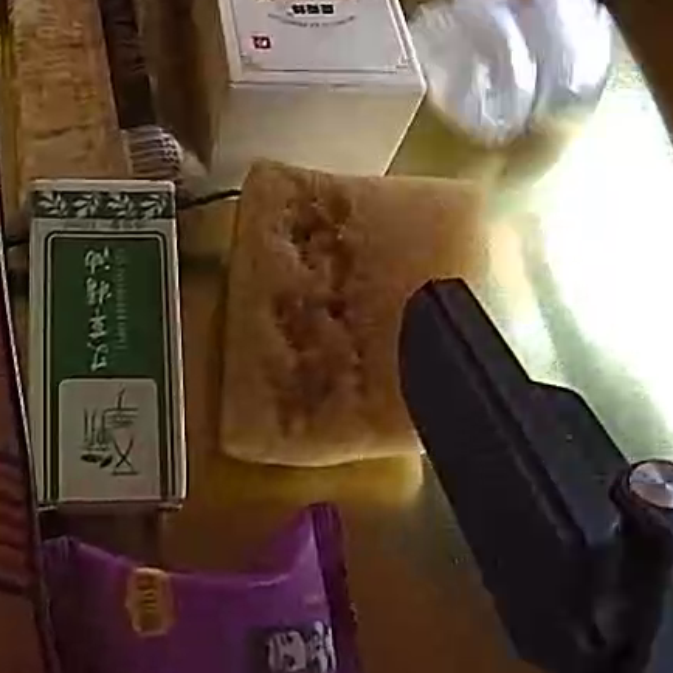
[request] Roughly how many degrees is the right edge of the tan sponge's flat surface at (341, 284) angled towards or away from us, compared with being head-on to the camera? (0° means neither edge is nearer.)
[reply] Away from us by 9°
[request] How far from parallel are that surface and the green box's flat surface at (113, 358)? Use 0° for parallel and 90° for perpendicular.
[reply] 7°
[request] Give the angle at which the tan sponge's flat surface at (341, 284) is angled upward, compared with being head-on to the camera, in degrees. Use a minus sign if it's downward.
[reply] 18
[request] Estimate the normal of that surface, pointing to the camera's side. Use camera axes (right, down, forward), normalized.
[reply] x=0.15, y=-0.25, z=-0.96
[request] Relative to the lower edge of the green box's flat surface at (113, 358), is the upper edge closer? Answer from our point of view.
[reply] Nope
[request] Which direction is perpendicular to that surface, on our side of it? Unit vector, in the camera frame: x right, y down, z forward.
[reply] x=0.26, y=-0.22, z=-0.94
